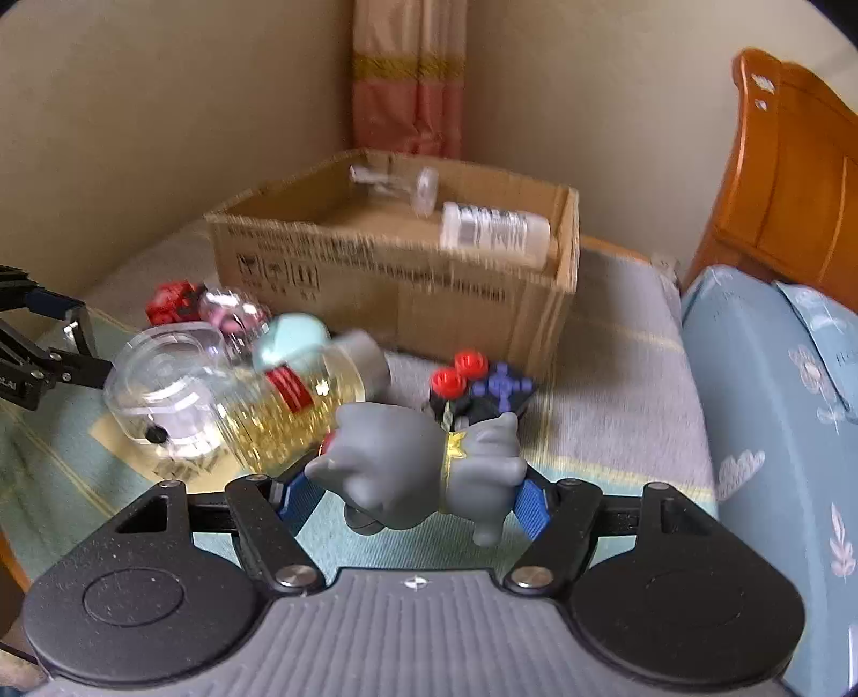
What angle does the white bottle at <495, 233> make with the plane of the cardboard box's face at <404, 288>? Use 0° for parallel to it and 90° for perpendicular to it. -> 15 deg
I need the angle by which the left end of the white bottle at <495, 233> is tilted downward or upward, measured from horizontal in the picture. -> up by 11 deg
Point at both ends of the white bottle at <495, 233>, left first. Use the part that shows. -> <440, 224> and <549, 244>
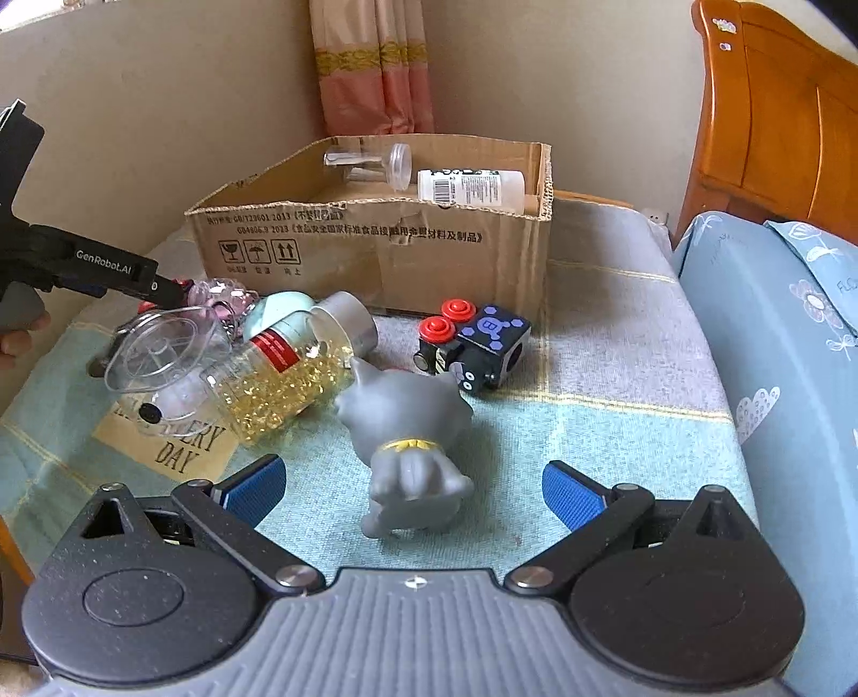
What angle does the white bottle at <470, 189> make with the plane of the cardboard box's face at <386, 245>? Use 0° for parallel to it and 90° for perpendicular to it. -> 16 deg
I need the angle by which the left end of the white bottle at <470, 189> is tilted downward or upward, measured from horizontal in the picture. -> up by 3 deg
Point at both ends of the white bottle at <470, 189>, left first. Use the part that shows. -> <415, 187> and <525, 193>
